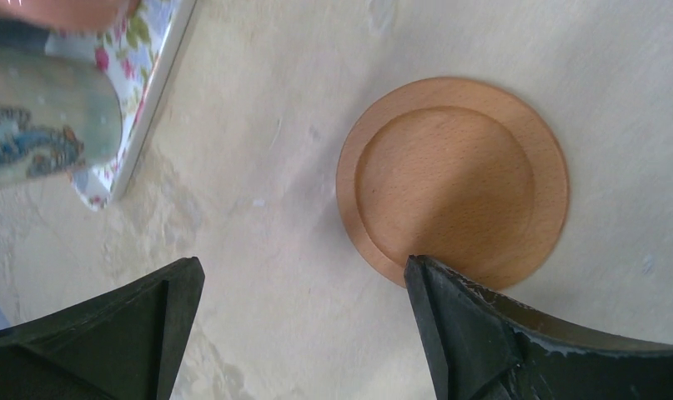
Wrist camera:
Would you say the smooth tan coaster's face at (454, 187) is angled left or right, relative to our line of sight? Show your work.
Normal (right, down, forward): x=-0.48, y=0.19, z=-0.86
Result: Left
